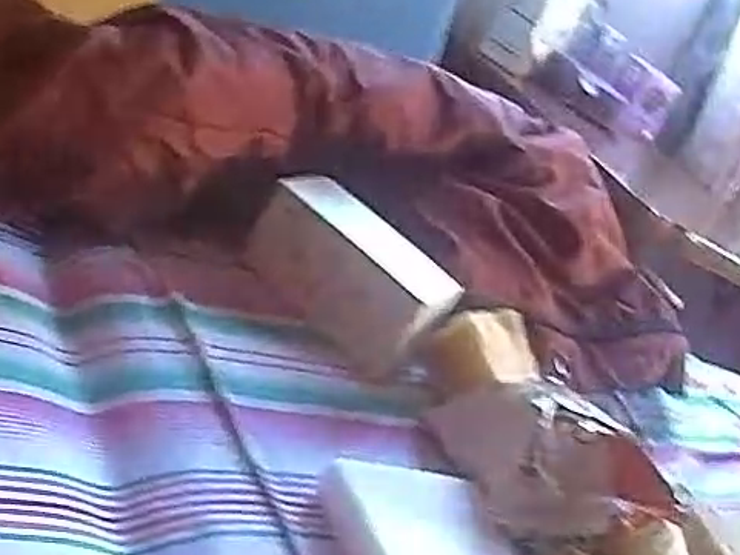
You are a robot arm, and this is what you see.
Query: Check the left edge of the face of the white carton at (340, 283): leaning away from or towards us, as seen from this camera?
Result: away
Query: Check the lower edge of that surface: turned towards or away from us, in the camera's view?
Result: away
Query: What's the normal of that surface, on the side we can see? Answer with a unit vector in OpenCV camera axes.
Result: [-0.42, 0.14, -0.90]
